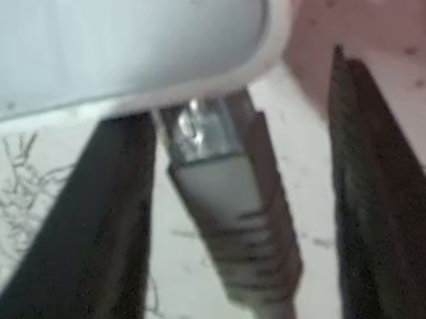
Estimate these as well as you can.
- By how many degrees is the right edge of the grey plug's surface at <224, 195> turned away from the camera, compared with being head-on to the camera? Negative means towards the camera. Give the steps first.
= Normal (right, down, forward): [-0.21, 0.63, -0.74]
Result: -15
